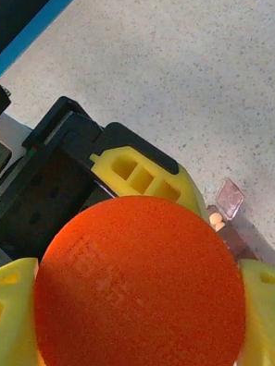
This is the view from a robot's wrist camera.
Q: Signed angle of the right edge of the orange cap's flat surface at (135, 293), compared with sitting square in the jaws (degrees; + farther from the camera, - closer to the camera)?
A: -1
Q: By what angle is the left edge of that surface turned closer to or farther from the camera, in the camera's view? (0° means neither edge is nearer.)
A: 2° farther
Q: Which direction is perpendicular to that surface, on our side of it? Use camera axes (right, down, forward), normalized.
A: x=-0.02, y=-0.25, z=-0.97
